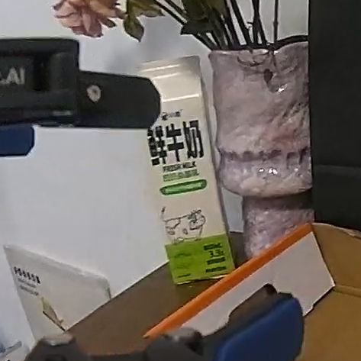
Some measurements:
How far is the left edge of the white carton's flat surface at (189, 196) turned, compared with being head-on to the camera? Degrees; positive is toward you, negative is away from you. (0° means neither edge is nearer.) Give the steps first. Normal (right, down, forward): [-0.08, 0.27, -0.96]
Result: -4
